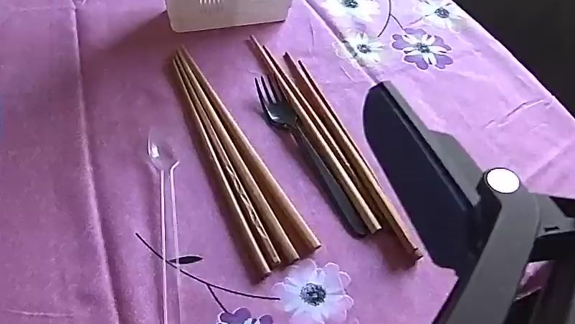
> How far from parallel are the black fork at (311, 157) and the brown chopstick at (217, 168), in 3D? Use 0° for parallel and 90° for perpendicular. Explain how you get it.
Ends: upper (258, 77); lower (364, 236)
Axis, lower to upper (right, down, forward): (-0.48, -0.77, 0.43)
Other ends: upper (171, 57); lower (263, 277)
Other axis, lower to upper: (-0.43, -0.77, 0.47)
Result: 3 degrees.
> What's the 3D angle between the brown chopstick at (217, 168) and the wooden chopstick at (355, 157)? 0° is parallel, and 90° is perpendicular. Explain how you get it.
Ends: upper (171, 57); lower (263, 277)
Axis, lower to upper (right, down, forward): (-0.43, -0.77, 0.47)
Other ends: upper (289, 52); lower (416, 261)
Other axis, lower to upper: (-0.38, -0.78, 0.50)
Result: 3 degrees.
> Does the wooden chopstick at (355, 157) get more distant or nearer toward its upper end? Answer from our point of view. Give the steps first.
Ends: upper (289, 52); lower (416, 261)
Axis, lower to upper (right, down, forward): (-0.38, -0.78, 0.50)
Result: More distant.
